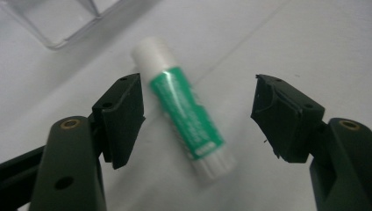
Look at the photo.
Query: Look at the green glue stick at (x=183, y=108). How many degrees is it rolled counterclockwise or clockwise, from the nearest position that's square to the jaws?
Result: 34 degrees counterclockwise
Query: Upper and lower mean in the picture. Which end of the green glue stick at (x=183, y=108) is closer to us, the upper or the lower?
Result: the lower end
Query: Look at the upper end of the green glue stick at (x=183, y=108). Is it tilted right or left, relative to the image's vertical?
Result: left
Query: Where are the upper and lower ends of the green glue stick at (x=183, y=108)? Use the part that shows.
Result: (x=142, y=40) and (x=223, y=175)
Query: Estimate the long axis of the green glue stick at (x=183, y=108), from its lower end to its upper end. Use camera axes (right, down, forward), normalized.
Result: (-0.52, -0.84, 0.16)
